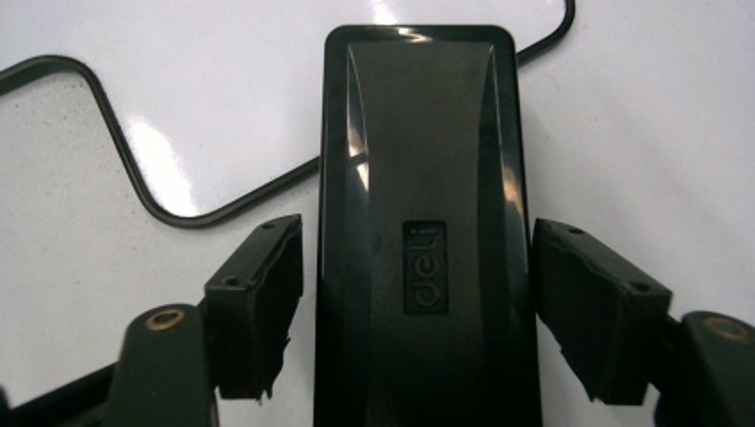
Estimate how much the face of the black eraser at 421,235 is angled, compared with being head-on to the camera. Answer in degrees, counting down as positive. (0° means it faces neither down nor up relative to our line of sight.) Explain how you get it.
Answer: Normal (right, down, forward): x=-0.02, y=-0.22, z=-0.97
Result: -10
